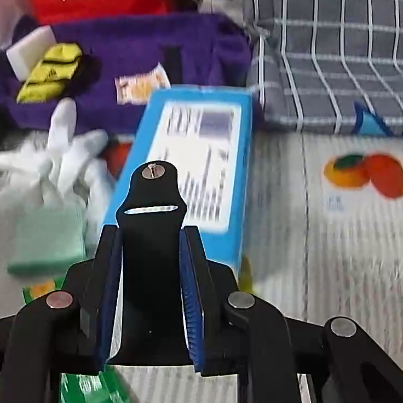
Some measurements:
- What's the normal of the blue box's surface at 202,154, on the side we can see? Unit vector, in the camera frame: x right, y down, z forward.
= x=-0.07, y=-0.54, z=-0.84
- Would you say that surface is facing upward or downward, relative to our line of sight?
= Up
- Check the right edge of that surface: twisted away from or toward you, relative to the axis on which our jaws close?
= Toward
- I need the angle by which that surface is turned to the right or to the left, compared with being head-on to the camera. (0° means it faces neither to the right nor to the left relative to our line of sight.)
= Left by 5 degrees
